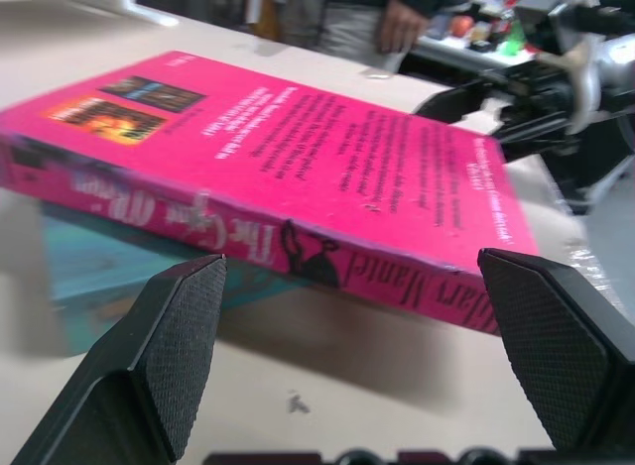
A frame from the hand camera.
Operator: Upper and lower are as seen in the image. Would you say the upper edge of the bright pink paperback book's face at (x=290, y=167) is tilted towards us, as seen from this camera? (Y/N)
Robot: N
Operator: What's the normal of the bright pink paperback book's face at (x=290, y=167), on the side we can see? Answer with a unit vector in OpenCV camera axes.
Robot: (0.20, -0.77, -0.60)
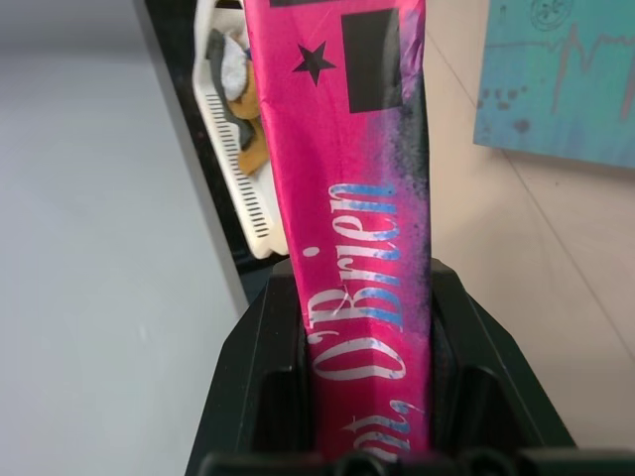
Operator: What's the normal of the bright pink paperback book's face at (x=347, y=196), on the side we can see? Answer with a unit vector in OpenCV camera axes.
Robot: (-0.05, 0.18, -0.98)
